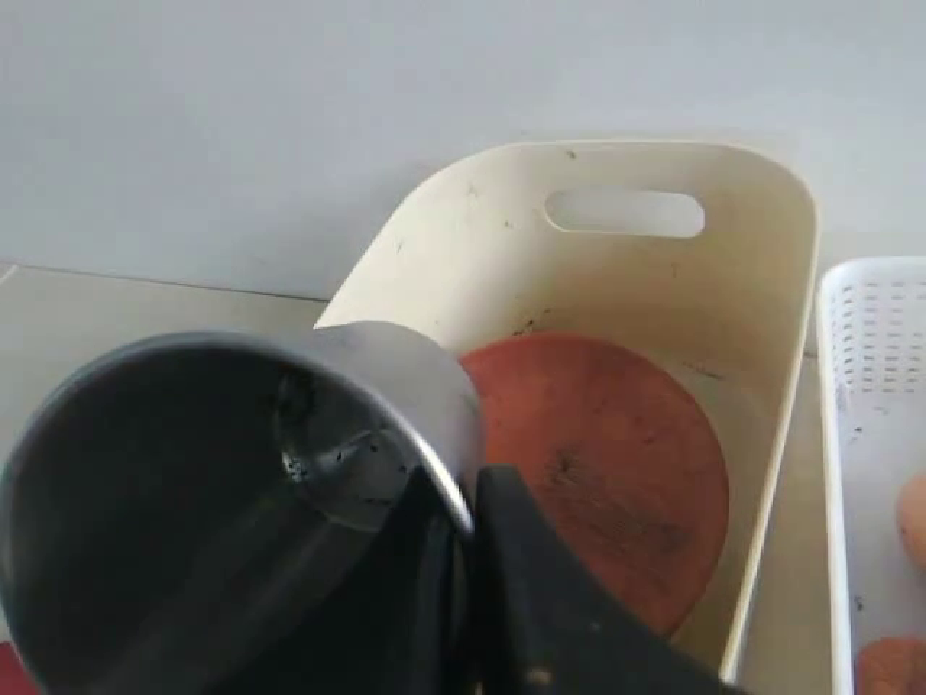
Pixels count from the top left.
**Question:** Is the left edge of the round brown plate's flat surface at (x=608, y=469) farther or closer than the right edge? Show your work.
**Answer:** Normal (right, down, forward): x=-0.38, y=-0.57, z=-0.73
Result: Farther.

